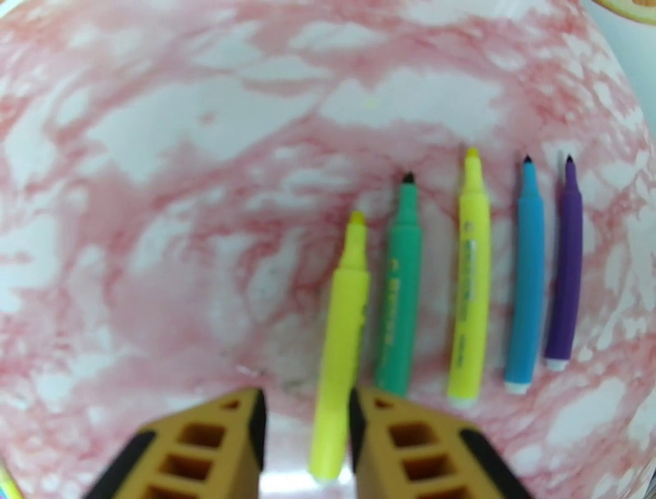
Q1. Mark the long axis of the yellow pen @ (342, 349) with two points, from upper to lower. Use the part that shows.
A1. (357, 211) and (320, 481)

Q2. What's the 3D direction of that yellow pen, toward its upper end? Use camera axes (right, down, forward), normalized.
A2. [0.12, -0.98, 0.17]

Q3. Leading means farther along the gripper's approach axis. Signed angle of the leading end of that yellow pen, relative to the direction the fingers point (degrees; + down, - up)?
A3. -51

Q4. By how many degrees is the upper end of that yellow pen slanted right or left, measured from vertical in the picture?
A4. Right by 8 degrees

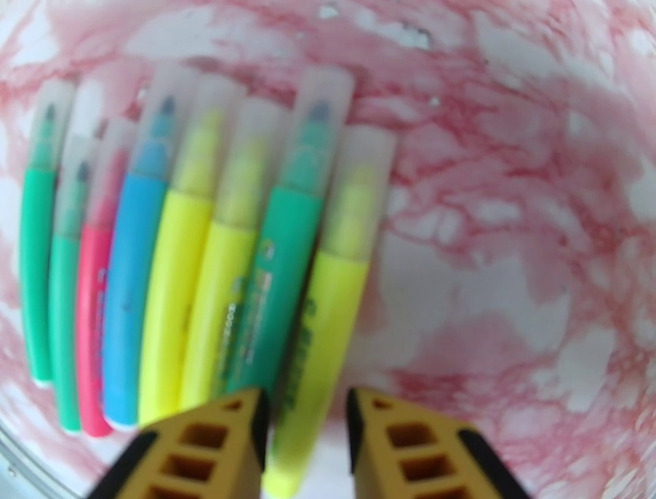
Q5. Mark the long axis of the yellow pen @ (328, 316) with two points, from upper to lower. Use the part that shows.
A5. (371, 126) and (277, 497)

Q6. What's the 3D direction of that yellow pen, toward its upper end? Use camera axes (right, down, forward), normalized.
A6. [0.23, -0.97, -0.05]

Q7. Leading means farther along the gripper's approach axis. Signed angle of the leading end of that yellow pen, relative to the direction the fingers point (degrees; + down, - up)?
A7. -64

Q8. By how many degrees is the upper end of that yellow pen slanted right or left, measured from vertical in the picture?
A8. Right by 14 degrees

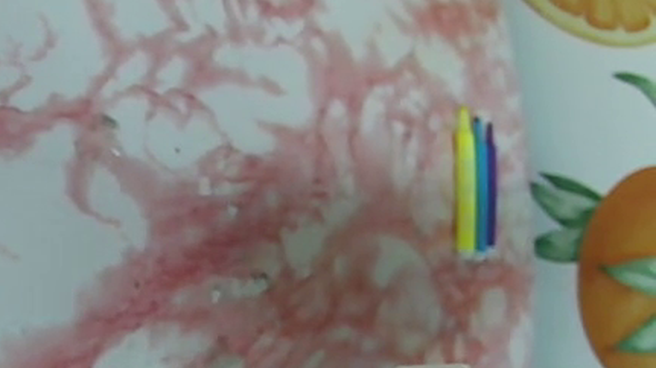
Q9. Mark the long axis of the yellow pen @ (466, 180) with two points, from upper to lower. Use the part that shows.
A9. (463, 107) and (465, 254)

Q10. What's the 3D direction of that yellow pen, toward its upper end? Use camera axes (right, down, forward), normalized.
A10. [0.06, -0.97, 0.22]

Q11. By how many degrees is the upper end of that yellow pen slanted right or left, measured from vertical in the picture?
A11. Left by 1 degree

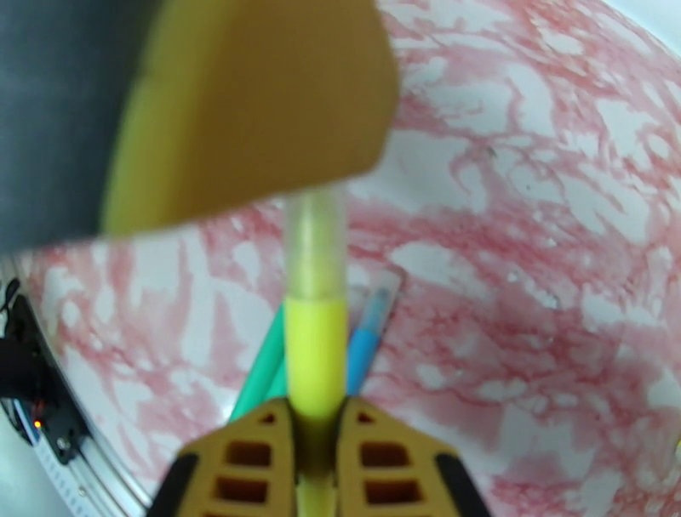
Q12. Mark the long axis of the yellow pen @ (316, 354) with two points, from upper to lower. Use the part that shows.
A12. (316, 185) and (316, 516)

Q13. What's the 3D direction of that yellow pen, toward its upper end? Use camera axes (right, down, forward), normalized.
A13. [0.00, -1.00, -0.05]

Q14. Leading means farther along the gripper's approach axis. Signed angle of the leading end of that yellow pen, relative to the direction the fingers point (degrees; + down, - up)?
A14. -64

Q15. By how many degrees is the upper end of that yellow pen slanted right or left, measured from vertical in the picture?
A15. 0 degrees

